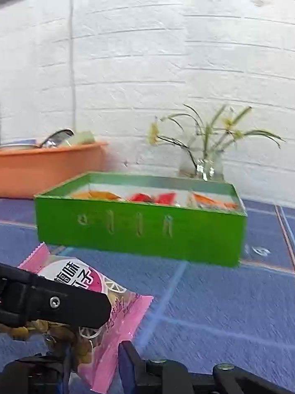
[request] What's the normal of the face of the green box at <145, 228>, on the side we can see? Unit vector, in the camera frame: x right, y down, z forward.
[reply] x=-0.21, y=0.27, z=-0.94
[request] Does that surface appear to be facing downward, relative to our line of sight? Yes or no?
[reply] yes
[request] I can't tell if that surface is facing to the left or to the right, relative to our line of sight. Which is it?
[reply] left
